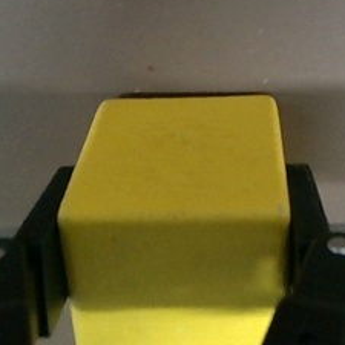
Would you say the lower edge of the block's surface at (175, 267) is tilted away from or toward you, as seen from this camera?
Away from me
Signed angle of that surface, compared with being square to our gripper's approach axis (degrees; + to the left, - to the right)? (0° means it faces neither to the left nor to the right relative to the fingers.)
3
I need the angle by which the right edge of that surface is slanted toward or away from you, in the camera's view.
Toward me by 8°
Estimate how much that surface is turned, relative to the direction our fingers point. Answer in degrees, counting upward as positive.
-9
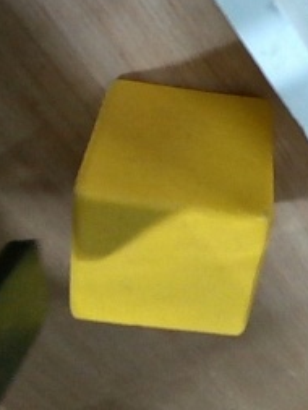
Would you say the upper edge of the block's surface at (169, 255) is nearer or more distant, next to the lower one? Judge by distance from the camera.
Nearer
